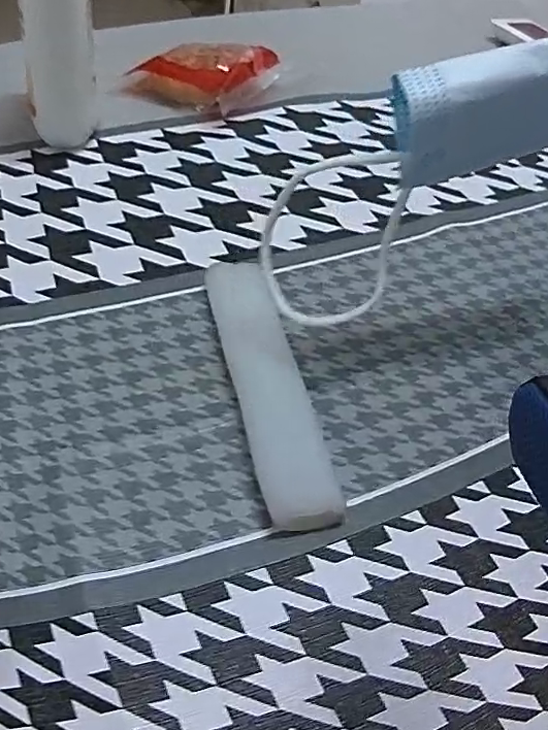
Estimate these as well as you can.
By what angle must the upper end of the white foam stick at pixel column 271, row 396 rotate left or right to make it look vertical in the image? Turn it right by 18 degrees.
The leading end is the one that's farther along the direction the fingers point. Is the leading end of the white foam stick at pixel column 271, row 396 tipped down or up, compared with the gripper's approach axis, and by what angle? Up by 19 degrees.
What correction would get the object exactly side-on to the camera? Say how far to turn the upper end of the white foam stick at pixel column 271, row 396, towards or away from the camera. Turn it towards the camera by 37 degrees.
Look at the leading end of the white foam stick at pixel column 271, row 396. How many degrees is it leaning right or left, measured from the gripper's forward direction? Left by 13 degrees.
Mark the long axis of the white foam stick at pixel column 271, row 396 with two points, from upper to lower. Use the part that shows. column 228, row 260 and column 314, row 531
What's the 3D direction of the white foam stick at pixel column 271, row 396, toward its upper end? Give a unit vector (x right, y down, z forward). (-0.25, -0.75, 0.62)
